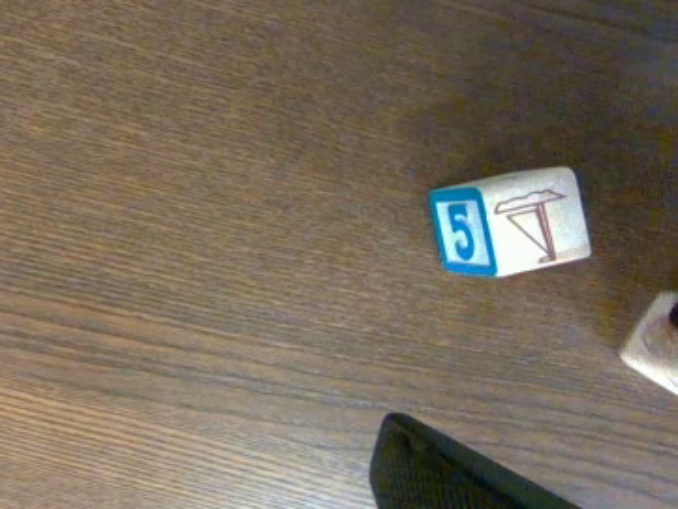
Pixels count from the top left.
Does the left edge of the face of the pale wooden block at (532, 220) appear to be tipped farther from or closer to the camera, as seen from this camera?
Closer.
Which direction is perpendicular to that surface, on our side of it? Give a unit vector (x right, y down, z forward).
x=0.37, y=0.03, z=-0.93
